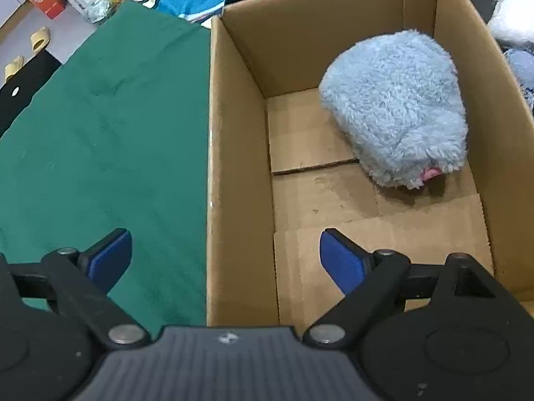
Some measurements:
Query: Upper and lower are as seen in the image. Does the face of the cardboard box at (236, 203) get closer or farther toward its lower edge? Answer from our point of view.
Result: closer
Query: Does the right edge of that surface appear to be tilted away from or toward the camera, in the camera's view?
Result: away
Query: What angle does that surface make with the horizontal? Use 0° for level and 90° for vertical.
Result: 90 deg
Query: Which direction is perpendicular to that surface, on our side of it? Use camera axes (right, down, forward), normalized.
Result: x=0.95, y=-0.16, z=-0.28
